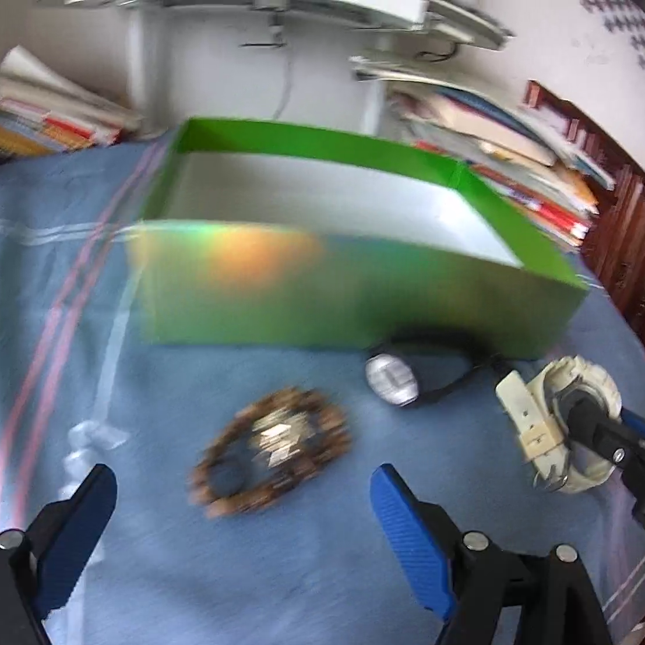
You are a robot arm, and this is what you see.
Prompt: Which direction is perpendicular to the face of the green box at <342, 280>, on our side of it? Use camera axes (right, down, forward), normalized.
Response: (0.16, 0.72, -0.67)

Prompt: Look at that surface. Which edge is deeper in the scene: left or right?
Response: right

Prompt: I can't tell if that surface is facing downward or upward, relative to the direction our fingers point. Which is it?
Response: down

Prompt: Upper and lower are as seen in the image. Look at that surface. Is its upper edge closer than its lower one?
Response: yes

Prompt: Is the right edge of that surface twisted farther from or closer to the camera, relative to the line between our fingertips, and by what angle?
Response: 1 degree farther

